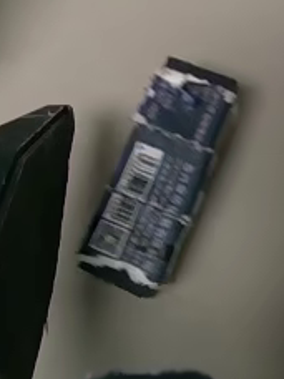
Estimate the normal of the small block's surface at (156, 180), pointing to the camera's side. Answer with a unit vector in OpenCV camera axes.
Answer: (-0.10, -0.16, -0.98)
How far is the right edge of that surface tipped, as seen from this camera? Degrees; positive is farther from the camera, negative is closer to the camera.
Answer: -4
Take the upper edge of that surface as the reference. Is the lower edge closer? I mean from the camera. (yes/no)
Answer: yes
